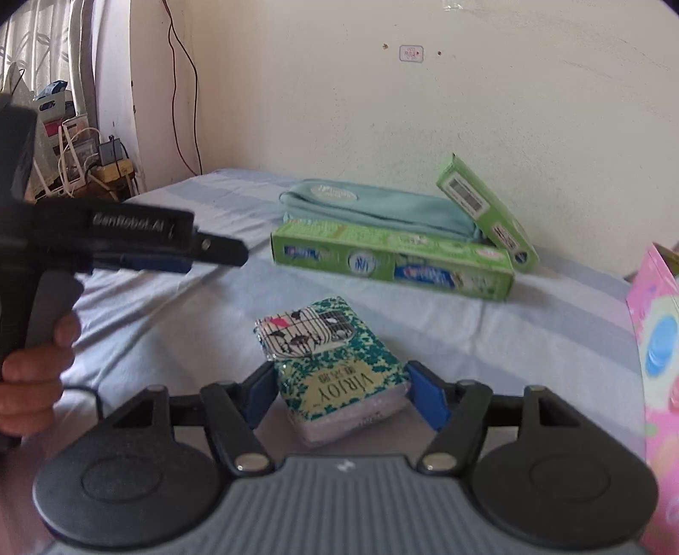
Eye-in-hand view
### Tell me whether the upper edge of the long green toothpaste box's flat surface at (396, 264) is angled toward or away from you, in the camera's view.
Toward me.

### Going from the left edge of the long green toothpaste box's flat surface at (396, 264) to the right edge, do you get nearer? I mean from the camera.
Yep.

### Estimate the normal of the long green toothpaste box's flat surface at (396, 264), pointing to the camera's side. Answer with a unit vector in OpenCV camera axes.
(-0.31, 0.43, -0.85)

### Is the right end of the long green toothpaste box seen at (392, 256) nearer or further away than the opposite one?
Nearer.

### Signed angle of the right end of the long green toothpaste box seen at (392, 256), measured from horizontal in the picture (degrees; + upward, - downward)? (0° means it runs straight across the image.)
-9

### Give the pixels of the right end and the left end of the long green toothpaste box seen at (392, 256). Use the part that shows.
(513, 279) and (271, 238)

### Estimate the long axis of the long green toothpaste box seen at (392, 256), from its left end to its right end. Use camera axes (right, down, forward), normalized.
(0.95, 0.17, -0.27)

